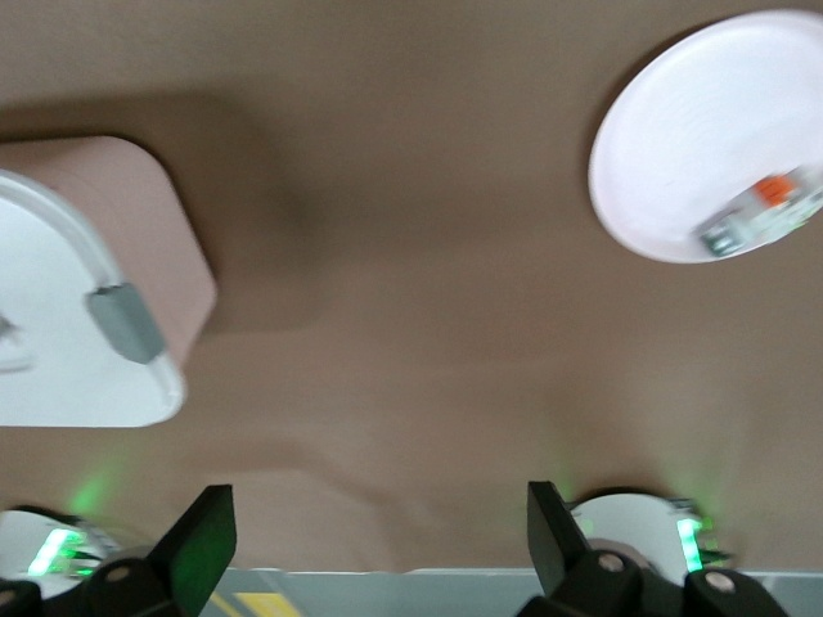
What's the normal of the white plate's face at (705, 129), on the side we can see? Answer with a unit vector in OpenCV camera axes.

x=-0.10, y=0.63, z=-0.77

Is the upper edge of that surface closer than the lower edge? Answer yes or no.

yes

